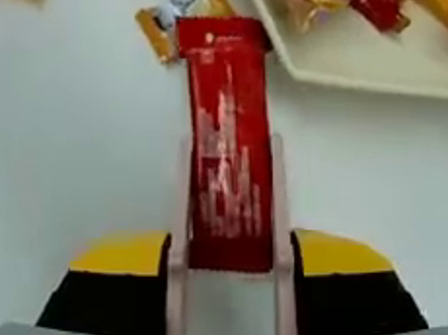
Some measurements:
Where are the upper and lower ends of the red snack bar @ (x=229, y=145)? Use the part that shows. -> (x=224, y=16) and (x=235, y=273)
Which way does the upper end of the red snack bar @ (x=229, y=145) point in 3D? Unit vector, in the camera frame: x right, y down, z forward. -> (-0.04, -0.98, 0.22)
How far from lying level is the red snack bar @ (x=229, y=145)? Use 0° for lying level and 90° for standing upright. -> 3°.
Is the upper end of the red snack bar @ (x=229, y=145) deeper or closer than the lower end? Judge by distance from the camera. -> Deeper.
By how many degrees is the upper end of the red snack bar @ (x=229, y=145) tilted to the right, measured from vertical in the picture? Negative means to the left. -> -3
